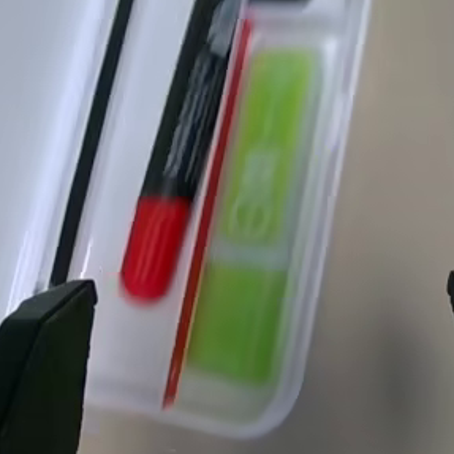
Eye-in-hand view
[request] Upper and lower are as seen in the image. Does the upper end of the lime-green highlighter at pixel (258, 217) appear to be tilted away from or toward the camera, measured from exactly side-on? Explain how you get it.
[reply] Ends: upper (289, 45); lower (227, 380)
Axis, lower to upper (right, down, forward): (0.18, -0.96, 0.20)
Result: Away.
